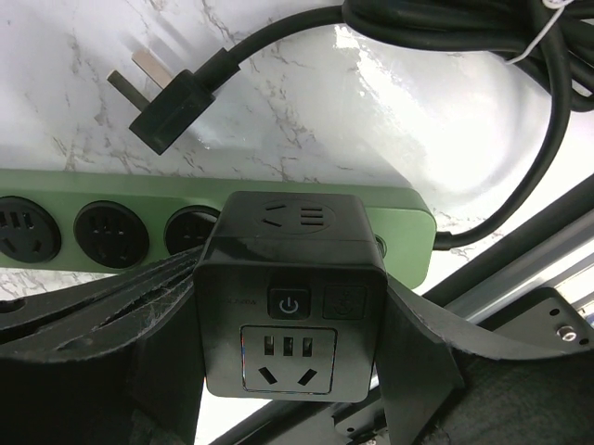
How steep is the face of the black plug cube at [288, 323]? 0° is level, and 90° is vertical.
7 degrees

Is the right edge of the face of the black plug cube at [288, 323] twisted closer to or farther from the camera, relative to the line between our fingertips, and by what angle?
Closer to the camera by 1 degree

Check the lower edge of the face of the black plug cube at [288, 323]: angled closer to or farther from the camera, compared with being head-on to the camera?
Farther from the camera

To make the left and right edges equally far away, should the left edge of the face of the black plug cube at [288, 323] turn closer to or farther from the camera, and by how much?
Turn it closer to the camera by 2 degrees

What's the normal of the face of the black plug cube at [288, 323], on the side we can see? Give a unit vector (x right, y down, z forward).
[0.00, 0.40, -0.92]

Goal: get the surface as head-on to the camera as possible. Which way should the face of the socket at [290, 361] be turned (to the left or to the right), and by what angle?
Turn it to the right by 1 degree

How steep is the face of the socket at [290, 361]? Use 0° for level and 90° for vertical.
6 degrees

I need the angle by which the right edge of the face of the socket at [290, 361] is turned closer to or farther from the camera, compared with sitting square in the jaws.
Closer to the camera by 1 degree

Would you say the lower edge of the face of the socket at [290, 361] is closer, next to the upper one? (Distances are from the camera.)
No

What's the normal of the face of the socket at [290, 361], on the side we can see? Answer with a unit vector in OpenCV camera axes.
[0.00, 0.42, -0.91]

